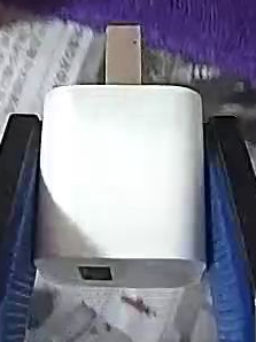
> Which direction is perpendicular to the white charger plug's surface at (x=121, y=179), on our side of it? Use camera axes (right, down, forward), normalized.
[-0.07, -0.24, -0.97]
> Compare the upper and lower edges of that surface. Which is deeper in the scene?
The upper edge.
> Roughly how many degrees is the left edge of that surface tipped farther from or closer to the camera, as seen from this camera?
Farther from the camera by 5°.
